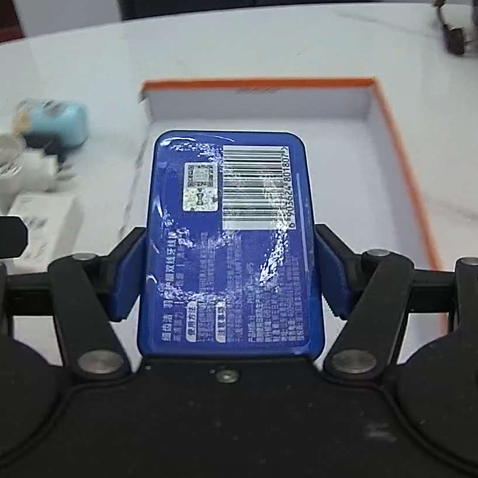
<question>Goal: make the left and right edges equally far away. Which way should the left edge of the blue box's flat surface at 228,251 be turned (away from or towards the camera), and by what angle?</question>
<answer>turn it 3° away from the camera</answer>
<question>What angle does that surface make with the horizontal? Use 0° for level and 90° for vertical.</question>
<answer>11°</answer>
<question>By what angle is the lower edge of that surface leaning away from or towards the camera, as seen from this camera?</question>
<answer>24° towards the camera</answer>
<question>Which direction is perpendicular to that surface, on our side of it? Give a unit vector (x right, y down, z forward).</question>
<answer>[0.07, -0.43, -0.90]</answer>
